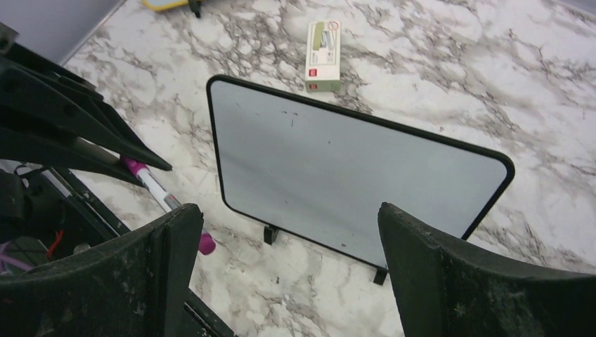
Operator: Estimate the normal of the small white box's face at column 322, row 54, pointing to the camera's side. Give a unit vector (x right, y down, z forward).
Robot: x=-0.15, y=-0.26, z=-0.95
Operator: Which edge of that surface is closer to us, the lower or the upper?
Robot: the lower edge
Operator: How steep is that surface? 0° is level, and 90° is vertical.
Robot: 1°
